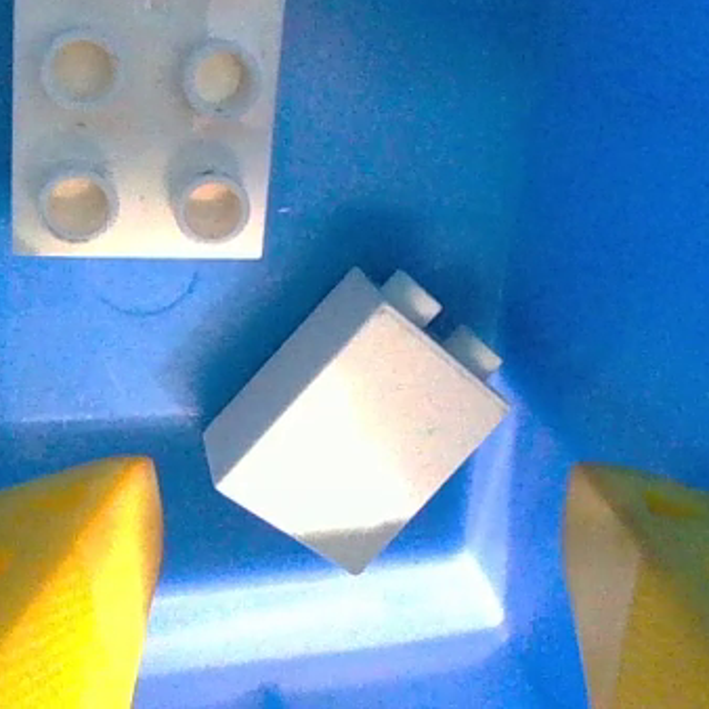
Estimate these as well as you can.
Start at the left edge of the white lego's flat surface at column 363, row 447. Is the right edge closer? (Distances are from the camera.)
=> No
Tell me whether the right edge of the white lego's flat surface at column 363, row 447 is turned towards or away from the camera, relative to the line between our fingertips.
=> Away
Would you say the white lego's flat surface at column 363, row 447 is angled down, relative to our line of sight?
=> Yes
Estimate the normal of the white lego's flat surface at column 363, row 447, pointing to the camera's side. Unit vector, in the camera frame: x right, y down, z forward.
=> [0.29, 0.43, -0.86]
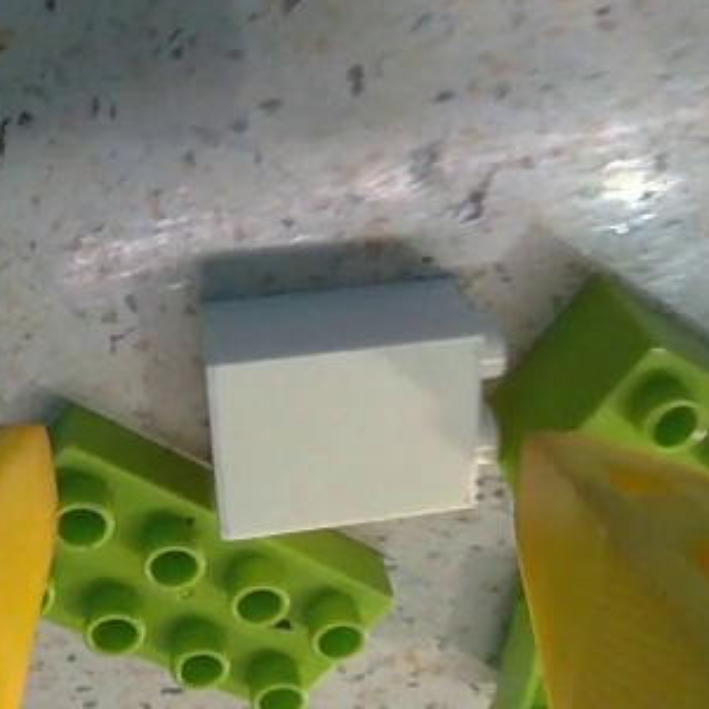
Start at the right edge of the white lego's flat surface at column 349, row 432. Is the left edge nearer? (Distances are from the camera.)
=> Yes
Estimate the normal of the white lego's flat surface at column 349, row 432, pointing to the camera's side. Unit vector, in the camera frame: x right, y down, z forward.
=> [0.21, 0.57, -0.79]
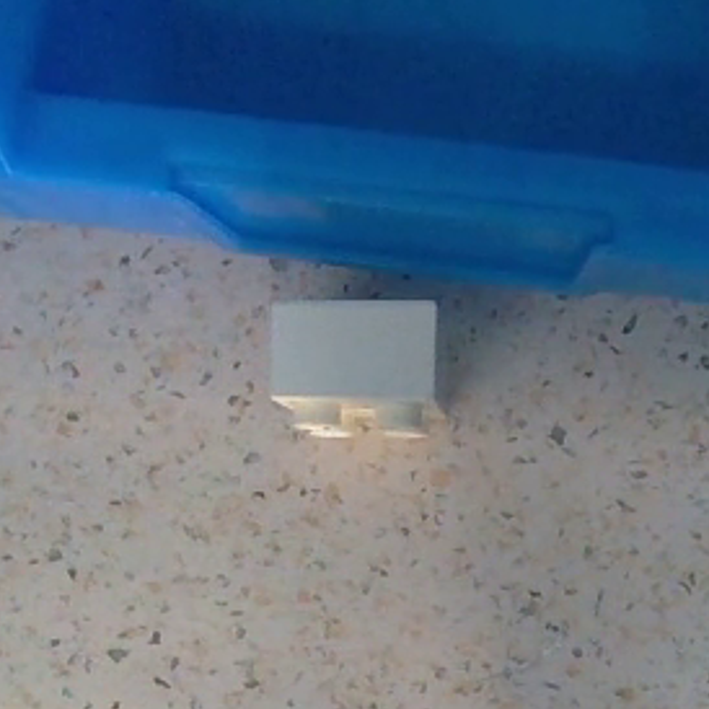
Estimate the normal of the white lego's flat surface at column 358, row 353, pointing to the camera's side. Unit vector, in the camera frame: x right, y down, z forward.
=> [-0.17, -0.14, -0.98]
